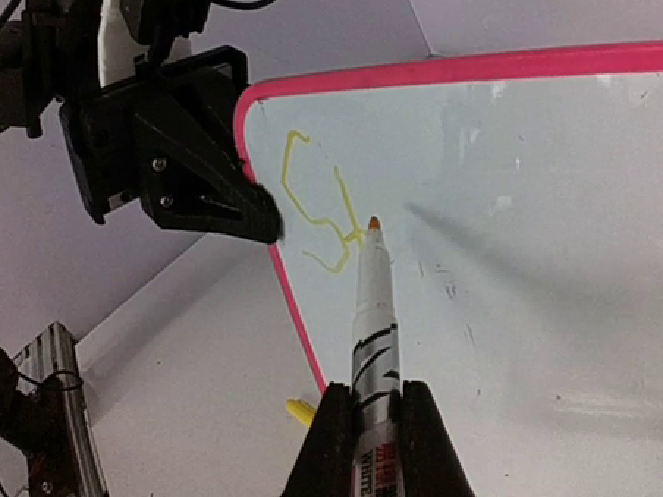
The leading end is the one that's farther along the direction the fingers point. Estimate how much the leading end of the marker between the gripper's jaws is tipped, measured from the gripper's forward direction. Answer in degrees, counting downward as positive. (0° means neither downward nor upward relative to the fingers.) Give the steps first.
Ends: upper (x=374, y=217); lower (x=376, y=496)
Axis, lower to upper (right, down, forward): x=0.07, y=-0.60, z=0.80
Fingers: x=0.08, y=-0.62, z=0.78
Result: 1
